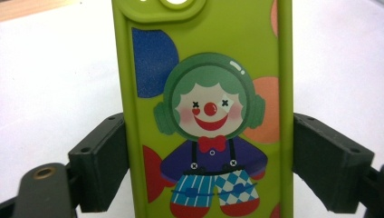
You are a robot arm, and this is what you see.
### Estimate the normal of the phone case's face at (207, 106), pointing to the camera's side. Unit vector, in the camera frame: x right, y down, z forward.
(0.02, 0.13, -0.99)

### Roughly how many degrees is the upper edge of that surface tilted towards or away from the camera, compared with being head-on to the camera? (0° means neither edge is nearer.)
7° towards

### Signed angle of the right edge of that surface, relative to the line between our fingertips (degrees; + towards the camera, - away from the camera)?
-1

